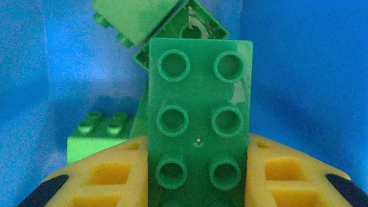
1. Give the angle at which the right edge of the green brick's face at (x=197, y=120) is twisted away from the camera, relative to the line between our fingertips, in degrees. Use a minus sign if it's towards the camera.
1
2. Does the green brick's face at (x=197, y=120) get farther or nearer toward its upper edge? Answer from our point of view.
Nearer
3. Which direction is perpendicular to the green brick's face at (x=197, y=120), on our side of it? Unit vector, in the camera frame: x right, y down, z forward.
[-0.03, 0.19, -0.98]
